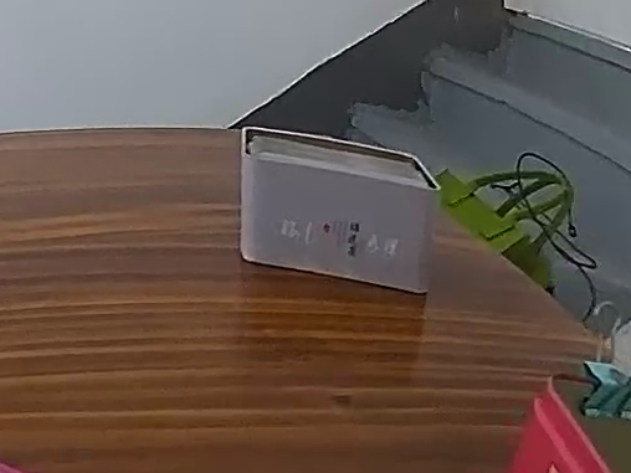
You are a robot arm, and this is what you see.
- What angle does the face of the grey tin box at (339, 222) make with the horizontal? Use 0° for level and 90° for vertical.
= 88°.
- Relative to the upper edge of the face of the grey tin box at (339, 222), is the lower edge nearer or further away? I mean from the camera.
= Further away.
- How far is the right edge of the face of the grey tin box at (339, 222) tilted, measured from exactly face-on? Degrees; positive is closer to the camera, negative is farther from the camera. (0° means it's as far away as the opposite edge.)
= -4
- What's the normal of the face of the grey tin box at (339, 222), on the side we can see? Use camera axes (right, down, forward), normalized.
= (0.04, 0.29, -0.96)
